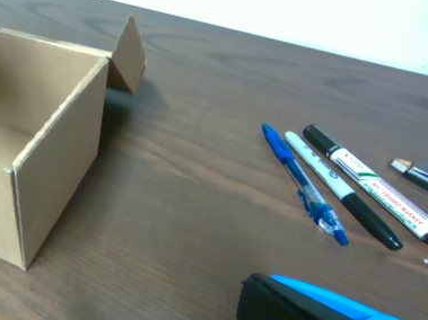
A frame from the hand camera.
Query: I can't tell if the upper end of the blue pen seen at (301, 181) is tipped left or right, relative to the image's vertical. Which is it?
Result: left
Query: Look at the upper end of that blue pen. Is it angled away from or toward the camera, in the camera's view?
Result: away from the camera
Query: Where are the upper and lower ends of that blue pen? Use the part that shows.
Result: (264, 123) and (342, 246)
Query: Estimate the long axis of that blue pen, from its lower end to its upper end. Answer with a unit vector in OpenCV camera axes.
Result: x=-0.28, y=-0.69, z=0.67
